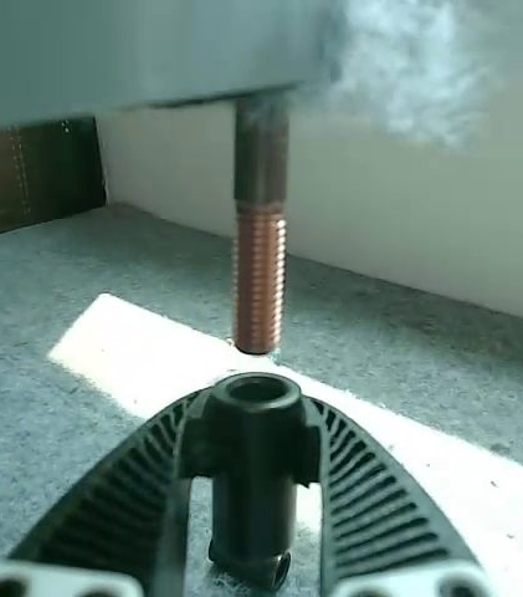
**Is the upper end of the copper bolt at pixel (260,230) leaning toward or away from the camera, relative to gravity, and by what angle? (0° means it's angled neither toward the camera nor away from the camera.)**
Away from the camera by 4°.

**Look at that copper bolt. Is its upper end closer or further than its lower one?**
Closer.

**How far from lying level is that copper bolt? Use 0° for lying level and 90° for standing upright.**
84°.

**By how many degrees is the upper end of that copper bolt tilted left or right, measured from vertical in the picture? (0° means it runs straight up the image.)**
Right by 2°.

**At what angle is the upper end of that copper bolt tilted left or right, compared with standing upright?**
Right by 4°.

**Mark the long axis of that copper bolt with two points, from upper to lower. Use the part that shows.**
(265,100) and (255,353)

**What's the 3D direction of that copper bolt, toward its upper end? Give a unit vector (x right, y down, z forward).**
[0.04, -0.93, -0.37]

